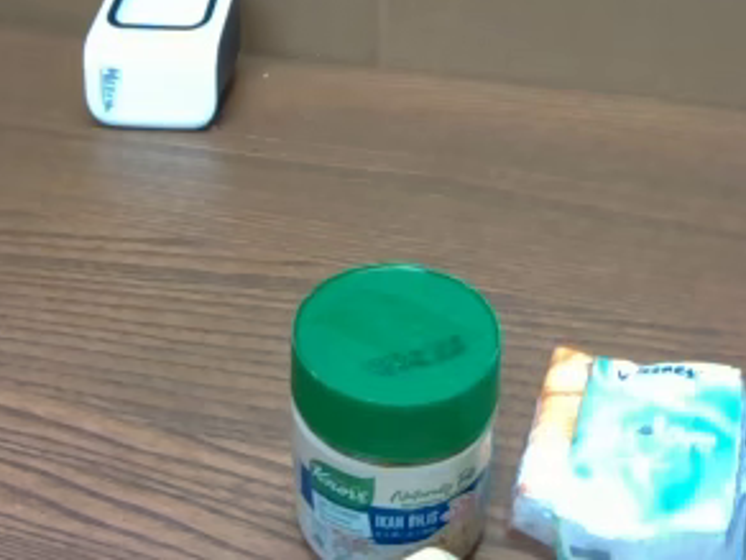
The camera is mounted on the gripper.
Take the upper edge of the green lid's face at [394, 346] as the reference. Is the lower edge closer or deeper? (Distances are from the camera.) Closer.
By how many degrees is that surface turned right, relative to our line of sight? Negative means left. 4
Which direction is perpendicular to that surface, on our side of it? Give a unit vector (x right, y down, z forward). (0.04, -0.70, -0.71)
